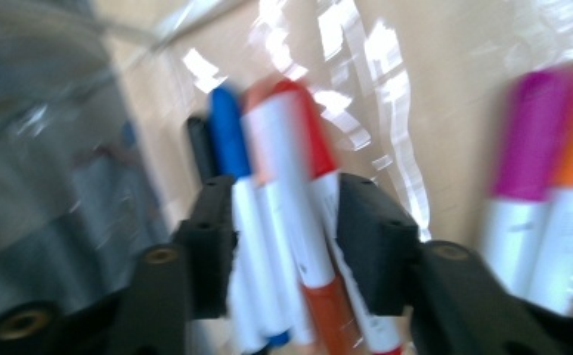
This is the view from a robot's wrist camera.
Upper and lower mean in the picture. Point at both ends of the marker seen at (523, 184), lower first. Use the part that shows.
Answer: (502, 291) and (545, 71)
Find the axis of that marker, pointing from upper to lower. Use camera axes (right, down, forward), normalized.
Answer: [-0.08, 0.99, 0.15]
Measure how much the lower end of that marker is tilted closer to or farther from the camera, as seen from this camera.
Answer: 6° farther.
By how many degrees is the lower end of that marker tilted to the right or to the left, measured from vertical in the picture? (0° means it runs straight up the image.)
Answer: 11° left.
